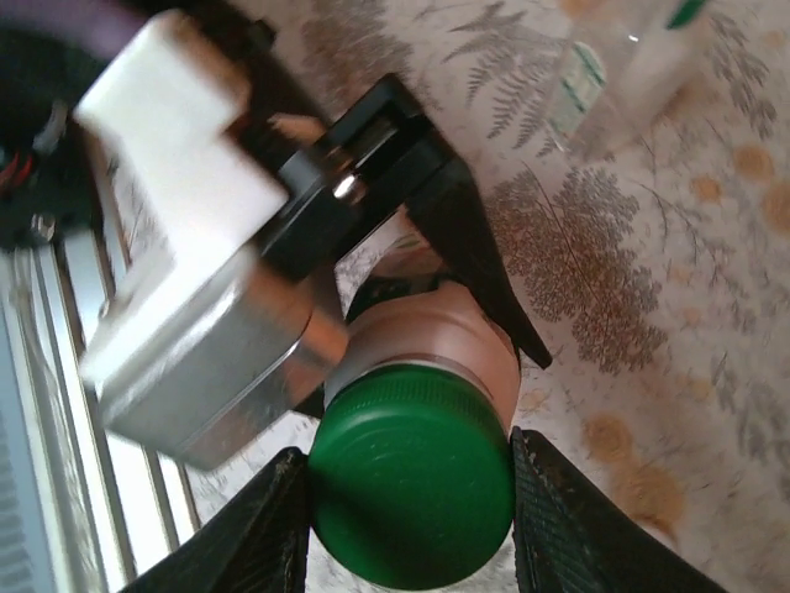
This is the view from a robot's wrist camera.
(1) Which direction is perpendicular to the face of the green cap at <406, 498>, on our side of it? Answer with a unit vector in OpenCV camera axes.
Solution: [-0.07, 0.27, -0.96]
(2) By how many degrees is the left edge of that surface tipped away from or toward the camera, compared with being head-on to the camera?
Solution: Away by 4°
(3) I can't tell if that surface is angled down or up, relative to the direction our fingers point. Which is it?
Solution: Up
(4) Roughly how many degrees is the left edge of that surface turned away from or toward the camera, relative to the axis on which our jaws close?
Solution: Away by 4°
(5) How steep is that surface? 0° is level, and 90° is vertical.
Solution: 29°
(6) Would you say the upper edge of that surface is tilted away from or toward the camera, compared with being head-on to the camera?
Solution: Toward
